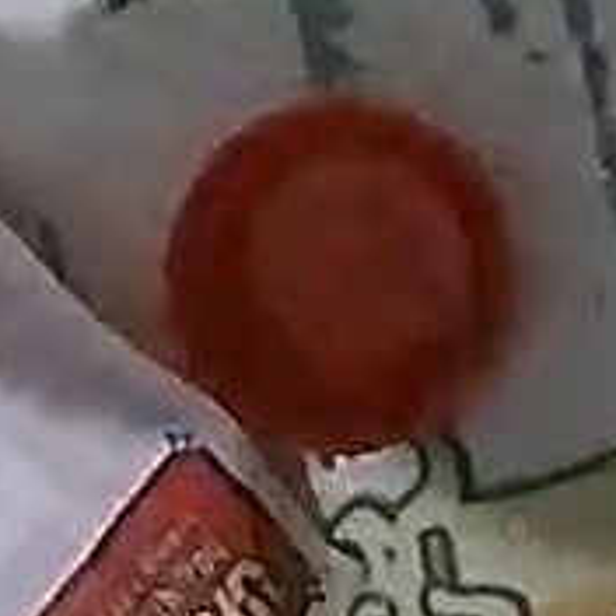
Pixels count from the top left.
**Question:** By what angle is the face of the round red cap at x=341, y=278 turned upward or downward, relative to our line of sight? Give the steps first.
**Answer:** Normal (right, down, forward): (-0.15, 0.04, -0.99)
Result: 1° downward.

